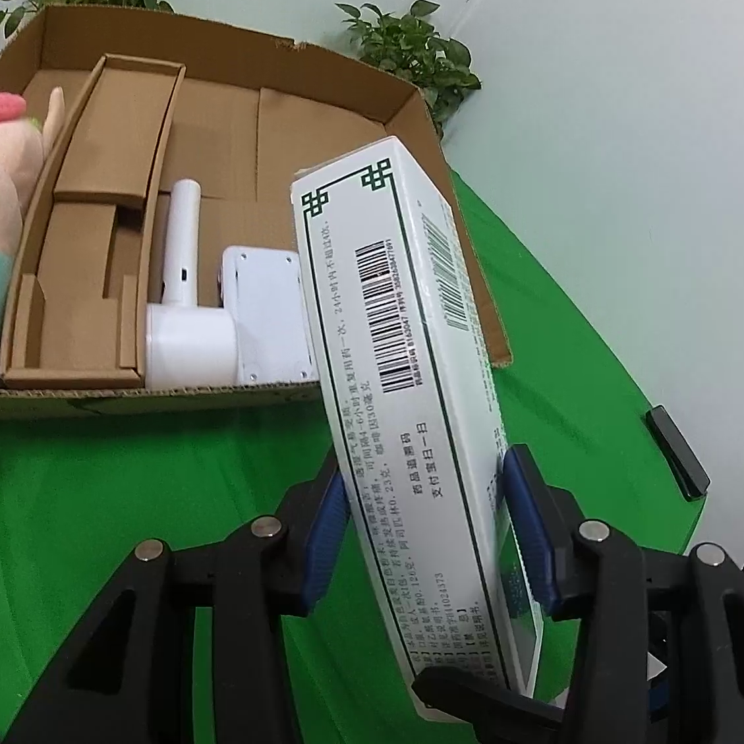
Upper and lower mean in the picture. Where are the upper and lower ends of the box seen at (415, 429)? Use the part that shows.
(353, 144) and (488, 707)
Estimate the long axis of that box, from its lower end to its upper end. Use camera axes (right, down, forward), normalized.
[-0.22, -0.97, 0.08]
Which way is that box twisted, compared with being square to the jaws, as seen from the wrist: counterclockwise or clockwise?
Counterclockwise
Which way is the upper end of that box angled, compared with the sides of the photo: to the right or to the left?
To the left
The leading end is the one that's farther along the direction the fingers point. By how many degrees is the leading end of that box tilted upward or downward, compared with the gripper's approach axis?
68° upward
